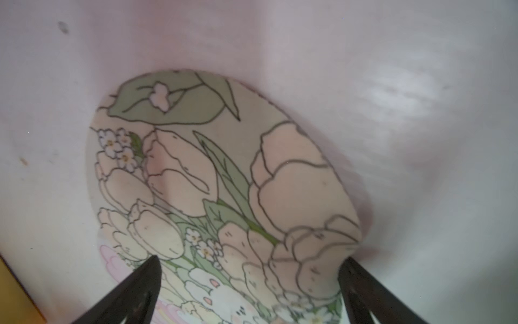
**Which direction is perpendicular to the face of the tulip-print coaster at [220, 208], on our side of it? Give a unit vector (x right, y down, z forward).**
[-0.28, 0.41, -0.87]

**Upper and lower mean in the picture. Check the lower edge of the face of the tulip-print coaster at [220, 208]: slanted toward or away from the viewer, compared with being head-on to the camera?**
away from the viewer

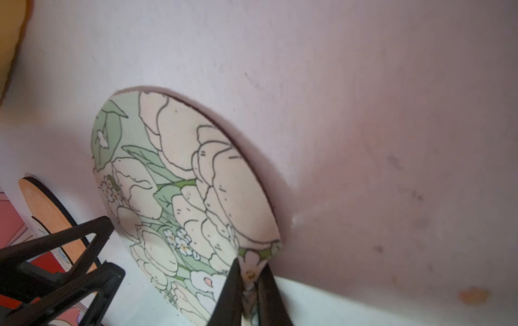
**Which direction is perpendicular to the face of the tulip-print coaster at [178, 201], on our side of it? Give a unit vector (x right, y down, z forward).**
[-0.43, 0.38, -0.82]

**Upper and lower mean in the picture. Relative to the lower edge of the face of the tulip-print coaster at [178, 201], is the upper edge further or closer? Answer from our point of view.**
closer

